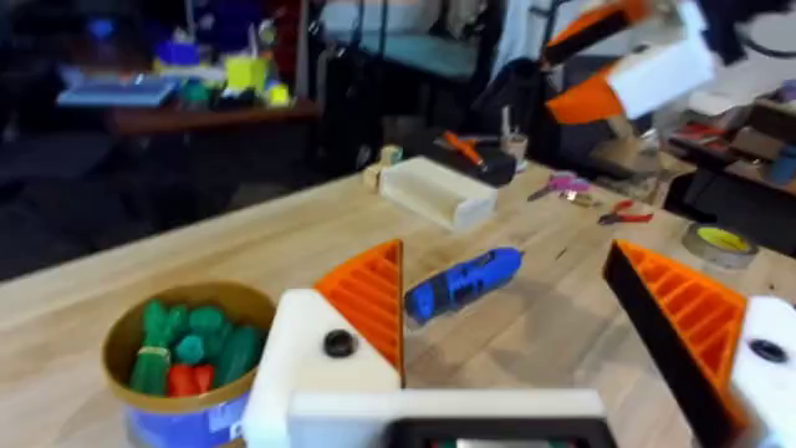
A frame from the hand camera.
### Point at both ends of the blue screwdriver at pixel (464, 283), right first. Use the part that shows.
(522, 253) and (406, 312)

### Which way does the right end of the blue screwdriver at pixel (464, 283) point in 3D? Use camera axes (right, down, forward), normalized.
[0.78, -0.28, 0.56]

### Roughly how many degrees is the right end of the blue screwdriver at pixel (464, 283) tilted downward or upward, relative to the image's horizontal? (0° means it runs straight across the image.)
27° up

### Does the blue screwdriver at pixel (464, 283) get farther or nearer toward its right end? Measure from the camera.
farther

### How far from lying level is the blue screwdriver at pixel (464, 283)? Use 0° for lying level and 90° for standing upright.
4°

